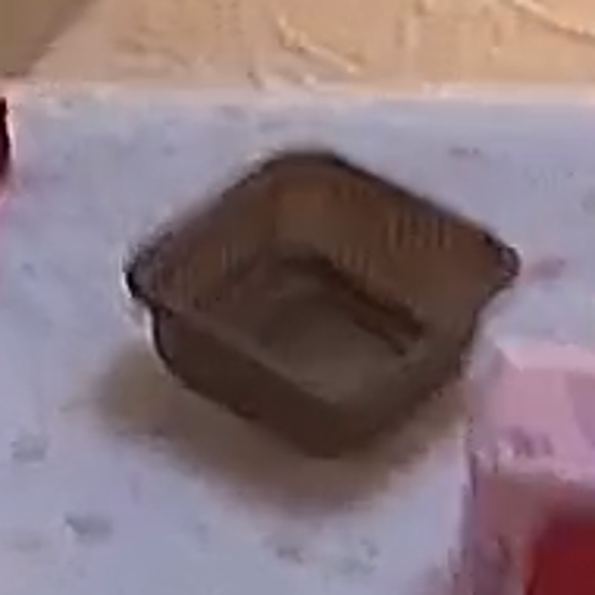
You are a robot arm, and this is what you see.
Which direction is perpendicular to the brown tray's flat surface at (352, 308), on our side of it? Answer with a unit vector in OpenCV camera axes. x=0.10, y=-0.73, z=-0.68
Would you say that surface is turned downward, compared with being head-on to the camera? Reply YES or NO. NO
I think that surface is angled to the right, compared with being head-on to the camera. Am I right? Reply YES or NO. YES
